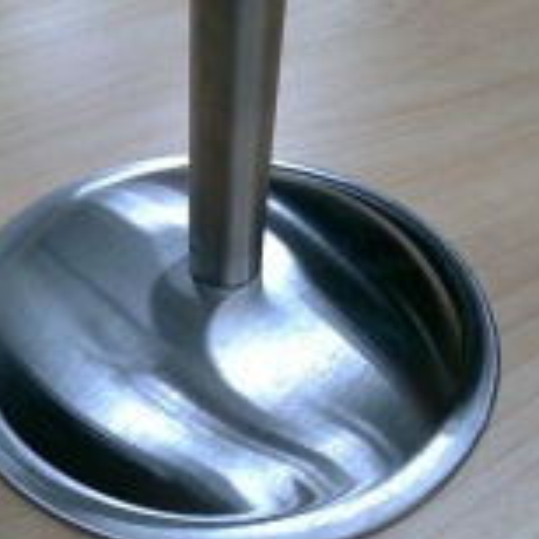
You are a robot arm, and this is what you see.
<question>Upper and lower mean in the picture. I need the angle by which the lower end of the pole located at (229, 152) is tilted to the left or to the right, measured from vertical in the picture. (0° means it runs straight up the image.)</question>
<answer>4 deg left</answer>
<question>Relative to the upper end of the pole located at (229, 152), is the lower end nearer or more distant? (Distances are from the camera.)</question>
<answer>More distant</answer>
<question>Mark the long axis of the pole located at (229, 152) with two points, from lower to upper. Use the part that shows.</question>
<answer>(218, 287) and (240, 0)</answer>
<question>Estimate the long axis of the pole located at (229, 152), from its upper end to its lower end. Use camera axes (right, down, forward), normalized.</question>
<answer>[-0.10, 0.74, 0.66]</answer>
